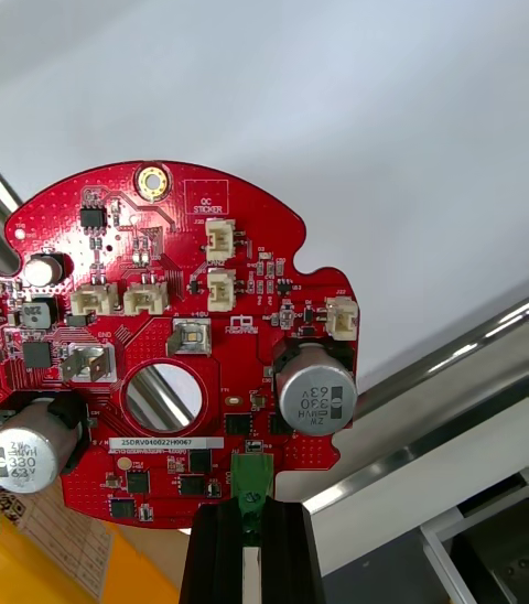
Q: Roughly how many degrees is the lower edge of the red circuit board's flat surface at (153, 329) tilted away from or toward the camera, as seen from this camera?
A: Away from the camera by 17 deg.
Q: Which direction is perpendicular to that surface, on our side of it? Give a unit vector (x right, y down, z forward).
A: x=0.07, y=0.23, z=-0.97
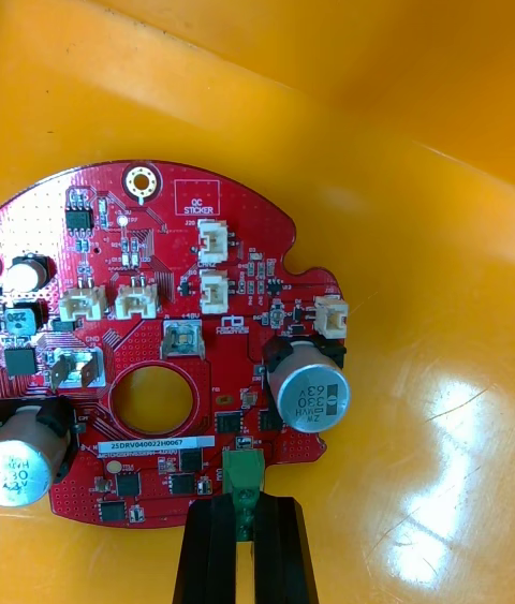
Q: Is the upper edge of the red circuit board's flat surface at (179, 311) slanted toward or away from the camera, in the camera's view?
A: Toward the camera.
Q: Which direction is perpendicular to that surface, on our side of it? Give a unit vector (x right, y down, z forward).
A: x=0.17, y=0.19, z=-0.97
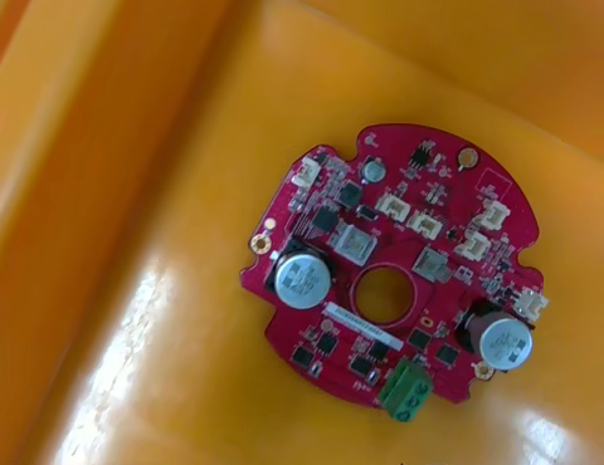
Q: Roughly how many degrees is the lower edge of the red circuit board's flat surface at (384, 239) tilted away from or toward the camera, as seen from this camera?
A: Away from the camera by 8 deg.
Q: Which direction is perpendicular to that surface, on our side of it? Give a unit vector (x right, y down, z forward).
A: x=0.02, y=0.13, z=-0.99
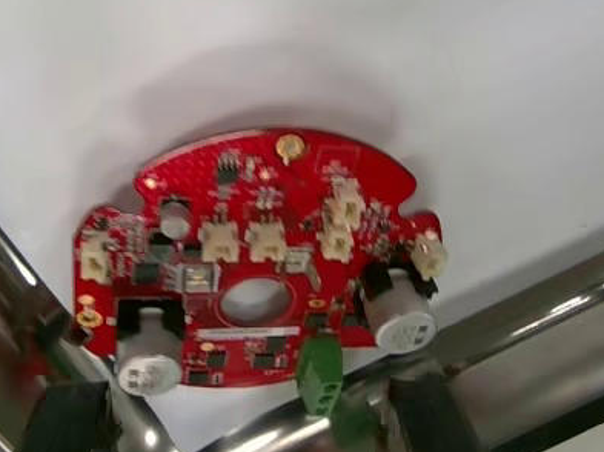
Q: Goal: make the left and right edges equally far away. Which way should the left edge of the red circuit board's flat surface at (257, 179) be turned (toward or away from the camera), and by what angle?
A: Turn it away from the camera by 12 deg.
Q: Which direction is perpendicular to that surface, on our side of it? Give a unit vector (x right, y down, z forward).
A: x=0.22, y=0.66, z=-0.72
